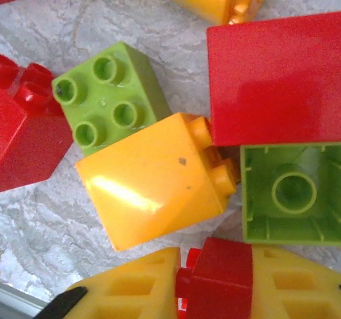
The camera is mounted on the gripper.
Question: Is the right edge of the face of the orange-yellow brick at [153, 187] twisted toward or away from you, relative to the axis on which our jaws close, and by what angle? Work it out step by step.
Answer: Normal (right, down, forward): x=-0.33, y=0.13, z=-0.94
Line between the fingertips: x=0.99, y=-0.02, z=-0.15
Result: 11 degrees toward me

